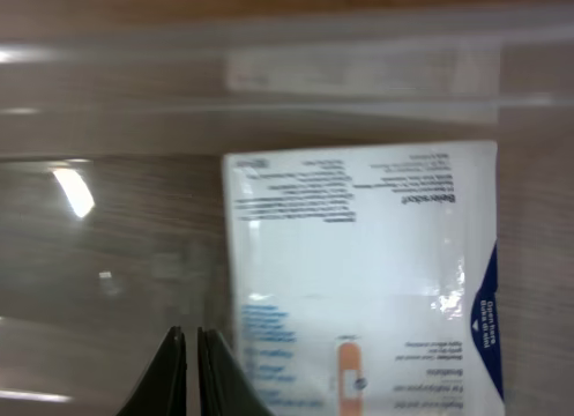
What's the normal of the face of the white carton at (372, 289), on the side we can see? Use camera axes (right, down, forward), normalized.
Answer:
(0.01, -0.01, -1.00)
